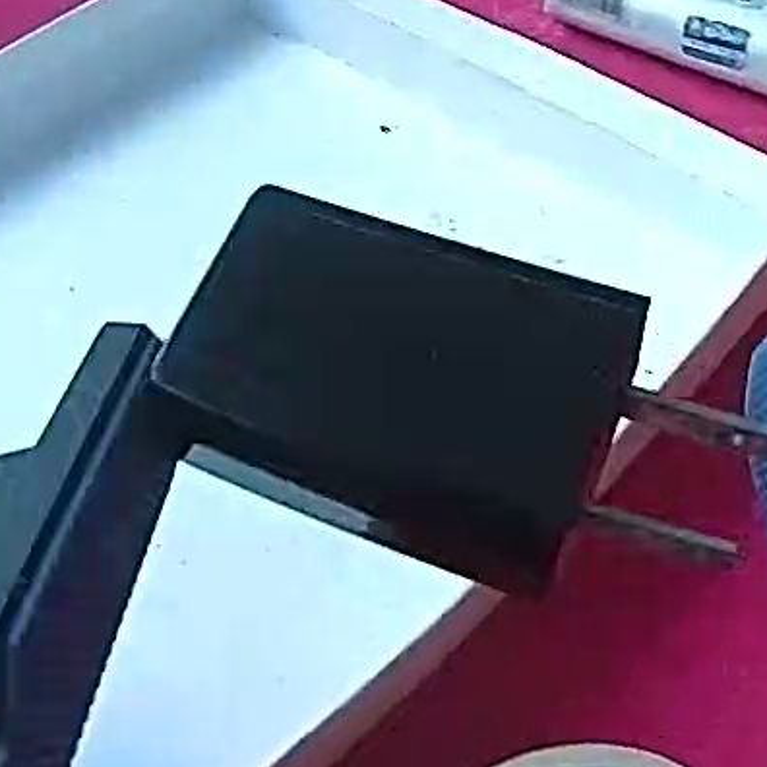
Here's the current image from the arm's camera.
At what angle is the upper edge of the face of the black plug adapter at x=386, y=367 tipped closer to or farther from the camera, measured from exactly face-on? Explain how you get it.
Normal (right, down, forward): x=-0.04, y=-0.35, z=-0.93
Result: farther from the camera by 22°
